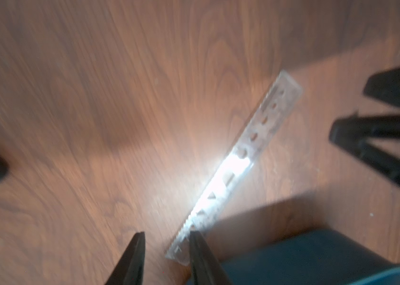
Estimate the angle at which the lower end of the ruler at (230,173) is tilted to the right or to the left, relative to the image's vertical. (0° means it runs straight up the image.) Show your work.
Ends: lower (168,260); upper (298,76)
Result: Left by 35°.
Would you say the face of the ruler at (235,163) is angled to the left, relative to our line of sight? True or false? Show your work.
Normal (right, down, forward): x=0.31, y=0.25, z=-0.92
Result: False.
